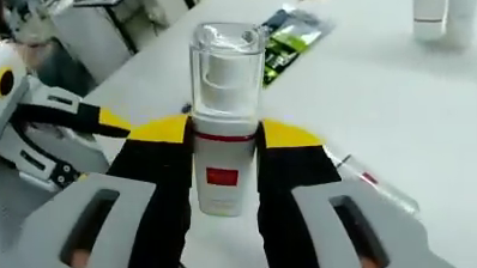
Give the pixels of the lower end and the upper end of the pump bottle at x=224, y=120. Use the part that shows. x=218, y=216 and x=229, y=22
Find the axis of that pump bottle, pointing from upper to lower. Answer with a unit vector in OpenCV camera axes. x=-0.06, y=0.73, z=0.68
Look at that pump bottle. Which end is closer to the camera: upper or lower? upper
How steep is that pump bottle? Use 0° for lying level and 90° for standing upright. 63°
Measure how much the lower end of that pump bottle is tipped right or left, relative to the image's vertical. 3° left
